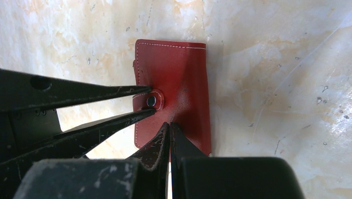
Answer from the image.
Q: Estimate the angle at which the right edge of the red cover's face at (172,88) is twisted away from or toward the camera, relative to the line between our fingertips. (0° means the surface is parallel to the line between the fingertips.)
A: Toward the camera by 35 degrees.
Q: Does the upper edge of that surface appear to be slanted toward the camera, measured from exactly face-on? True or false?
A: True.
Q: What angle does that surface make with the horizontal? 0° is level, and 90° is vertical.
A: 1 degree.
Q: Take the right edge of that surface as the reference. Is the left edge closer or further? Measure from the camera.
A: Further.
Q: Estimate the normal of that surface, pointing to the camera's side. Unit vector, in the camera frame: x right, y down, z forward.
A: [-0.56, 0.21, -0.80]
